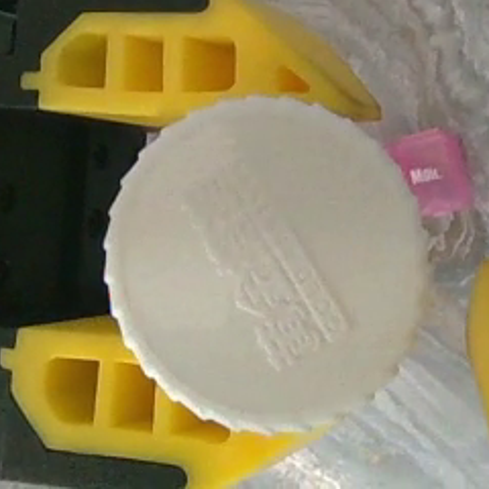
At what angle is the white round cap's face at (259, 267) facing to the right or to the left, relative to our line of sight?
4° to the left
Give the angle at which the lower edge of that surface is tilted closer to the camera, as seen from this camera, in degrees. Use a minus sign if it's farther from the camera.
-4
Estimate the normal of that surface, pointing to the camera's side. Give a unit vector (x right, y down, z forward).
(-0.09, 0.05, -0.99)
